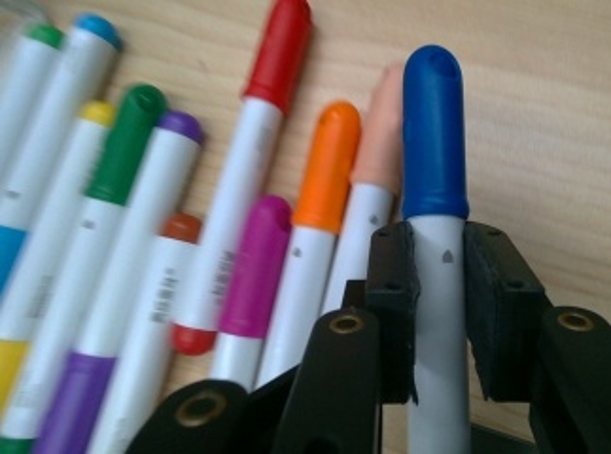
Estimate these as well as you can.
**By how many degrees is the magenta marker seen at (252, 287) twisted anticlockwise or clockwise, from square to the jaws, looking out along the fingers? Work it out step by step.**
Ends: upper (274, 196); lower (228, 386)
Axis, lower to upper (right, down, forward): x=0.21, y=-0.97, z=0.12
Fingers: x=0.21, y=-0.31, z=0.93
Result: 12° clockwise

